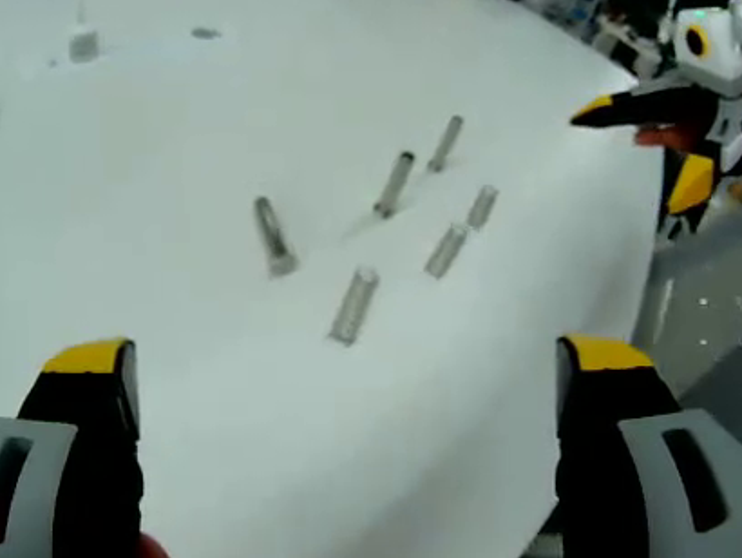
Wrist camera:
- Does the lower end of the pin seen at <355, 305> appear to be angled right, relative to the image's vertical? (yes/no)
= No.
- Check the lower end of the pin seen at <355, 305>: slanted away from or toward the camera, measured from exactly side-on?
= Toward.
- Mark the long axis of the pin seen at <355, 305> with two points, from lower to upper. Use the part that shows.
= <339, 342> and <370, 268>
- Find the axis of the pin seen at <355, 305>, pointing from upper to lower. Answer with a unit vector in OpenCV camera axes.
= [-0.30, 0.76, -0.57]
